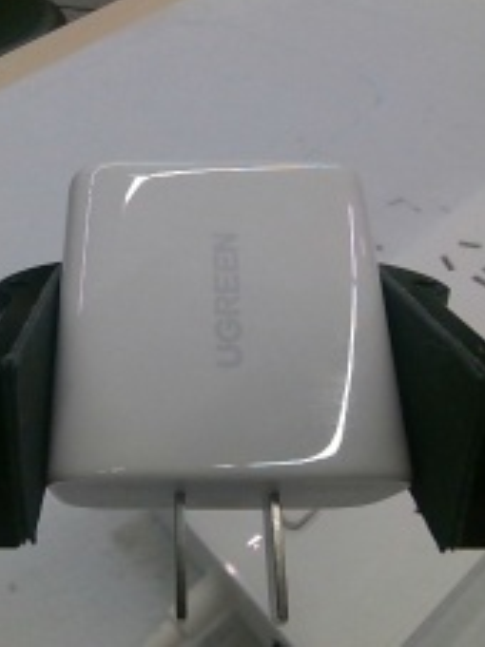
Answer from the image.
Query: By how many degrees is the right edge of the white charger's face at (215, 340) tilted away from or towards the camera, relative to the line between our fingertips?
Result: towards by 2°
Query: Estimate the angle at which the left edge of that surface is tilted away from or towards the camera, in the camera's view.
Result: towards by 2°
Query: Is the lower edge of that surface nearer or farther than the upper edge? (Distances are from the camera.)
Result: nearer
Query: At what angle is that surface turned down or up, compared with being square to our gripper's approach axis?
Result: up by 44°
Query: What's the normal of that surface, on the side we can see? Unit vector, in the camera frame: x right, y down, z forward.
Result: [0.08, -0.40, -0.91]
